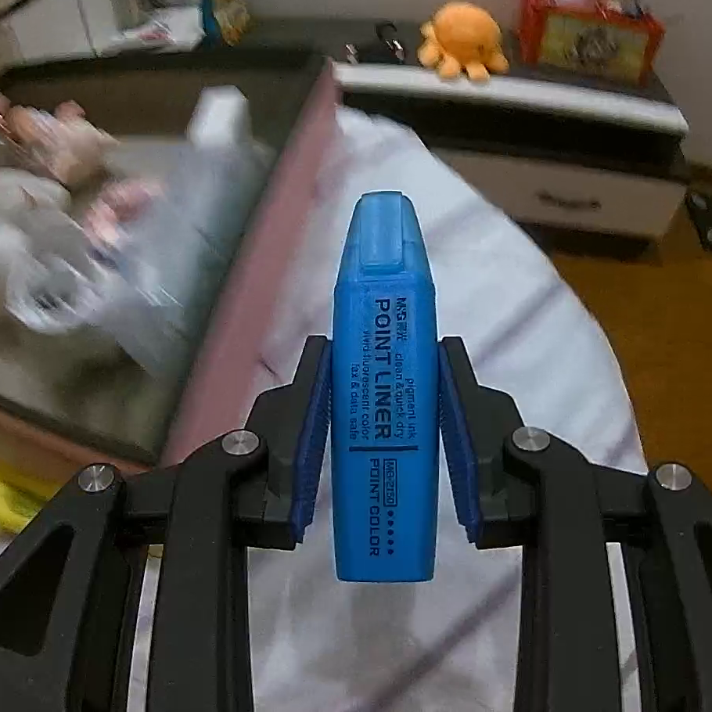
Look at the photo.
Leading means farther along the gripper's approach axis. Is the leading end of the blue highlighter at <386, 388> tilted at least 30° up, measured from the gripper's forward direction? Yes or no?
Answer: Yes.
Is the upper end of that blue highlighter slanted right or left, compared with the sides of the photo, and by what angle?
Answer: Left by 1°.
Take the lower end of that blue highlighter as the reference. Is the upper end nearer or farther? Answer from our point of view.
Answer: Farther.
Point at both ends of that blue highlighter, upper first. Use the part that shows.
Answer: <384, 192> and <388, 581>
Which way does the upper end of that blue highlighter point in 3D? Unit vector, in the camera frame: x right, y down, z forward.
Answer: [0.02, -0.95, 0.31]
